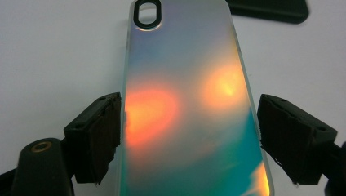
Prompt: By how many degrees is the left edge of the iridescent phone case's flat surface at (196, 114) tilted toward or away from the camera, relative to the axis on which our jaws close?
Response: 4° toward.

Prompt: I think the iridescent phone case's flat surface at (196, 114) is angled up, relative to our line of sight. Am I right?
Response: Yes.

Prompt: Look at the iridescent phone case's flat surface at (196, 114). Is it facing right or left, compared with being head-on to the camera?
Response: Right.

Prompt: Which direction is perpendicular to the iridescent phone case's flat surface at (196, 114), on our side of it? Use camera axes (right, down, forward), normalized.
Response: x=0.08, y=-0.40, z=-0.91

